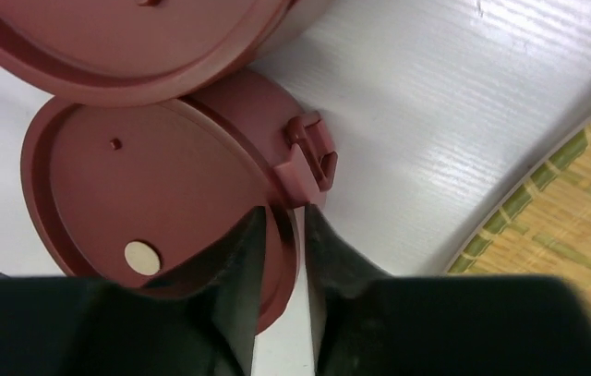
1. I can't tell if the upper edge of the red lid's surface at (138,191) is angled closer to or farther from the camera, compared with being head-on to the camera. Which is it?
Closer
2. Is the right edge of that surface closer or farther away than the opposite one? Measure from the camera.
Closer
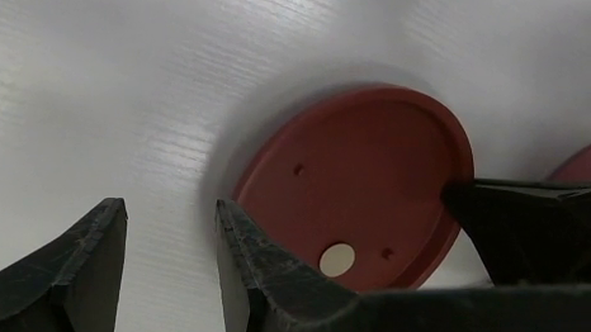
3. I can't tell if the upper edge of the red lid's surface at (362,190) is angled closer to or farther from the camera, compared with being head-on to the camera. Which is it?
Closer
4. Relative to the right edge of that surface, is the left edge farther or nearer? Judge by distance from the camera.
Nearer
